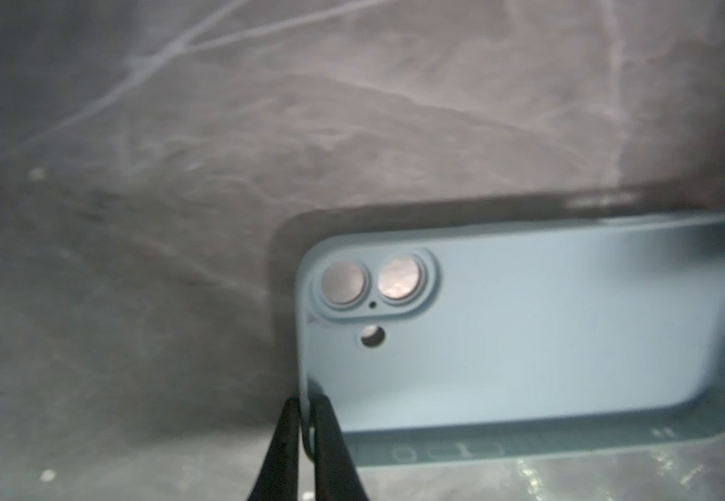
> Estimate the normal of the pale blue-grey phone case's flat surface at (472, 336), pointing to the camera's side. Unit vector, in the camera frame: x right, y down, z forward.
(0.22, 0.29, -0.93)
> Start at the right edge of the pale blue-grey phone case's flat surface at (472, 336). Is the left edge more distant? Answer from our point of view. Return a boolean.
false
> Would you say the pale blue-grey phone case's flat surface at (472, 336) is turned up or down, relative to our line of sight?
down
